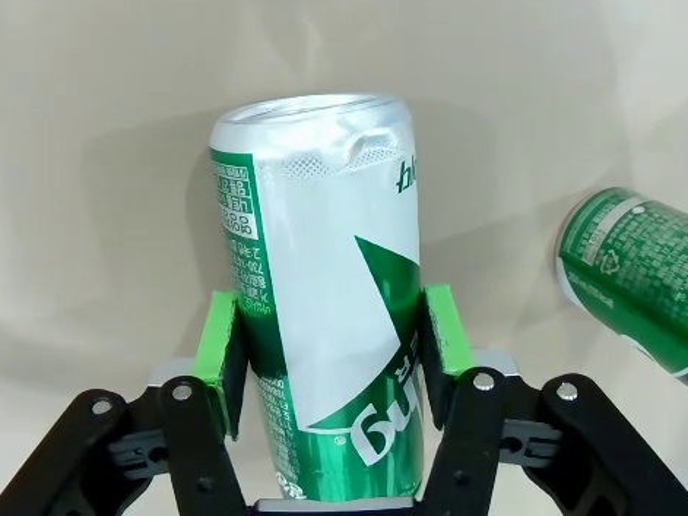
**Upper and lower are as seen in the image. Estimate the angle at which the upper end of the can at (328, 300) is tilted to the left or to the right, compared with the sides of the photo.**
To the left by 6 degrees

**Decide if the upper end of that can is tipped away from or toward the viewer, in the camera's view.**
Toward the viewer

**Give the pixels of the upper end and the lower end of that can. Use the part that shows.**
(307, 95) and (351, 503)

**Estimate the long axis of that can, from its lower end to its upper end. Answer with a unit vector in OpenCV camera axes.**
x=-0.09, y=-0.94, z=-0.33

